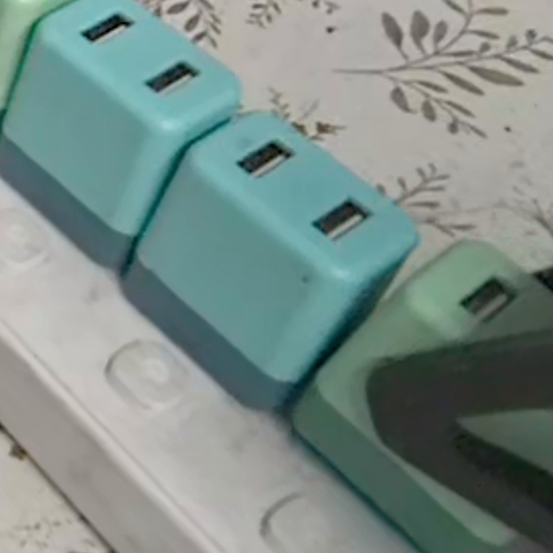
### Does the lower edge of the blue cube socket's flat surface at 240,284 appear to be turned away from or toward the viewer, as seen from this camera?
away

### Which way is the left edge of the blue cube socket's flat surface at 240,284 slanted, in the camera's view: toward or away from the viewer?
away

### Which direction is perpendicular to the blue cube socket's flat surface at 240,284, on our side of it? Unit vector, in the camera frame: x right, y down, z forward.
(-0.58, 0.43, -0.69)

